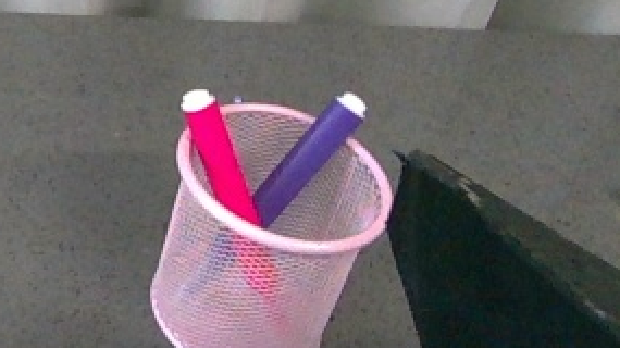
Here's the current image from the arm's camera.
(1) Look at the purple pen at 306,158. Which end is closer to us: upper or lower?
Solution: the upper end
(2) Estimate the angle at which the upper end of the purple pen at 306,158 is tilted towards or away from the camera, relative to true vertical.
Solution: towards the camera by 2°
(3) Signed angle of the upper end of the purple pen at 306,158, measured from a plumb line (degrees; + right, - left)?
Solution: 17
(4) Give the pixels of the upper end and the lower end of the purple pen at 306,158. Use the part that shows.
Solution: 359,97 and 255,217
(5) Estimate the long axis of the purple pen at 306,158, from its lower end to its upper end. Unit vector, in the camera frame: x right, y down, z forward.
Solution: x=0.52, y=-0.61, z=-0.60
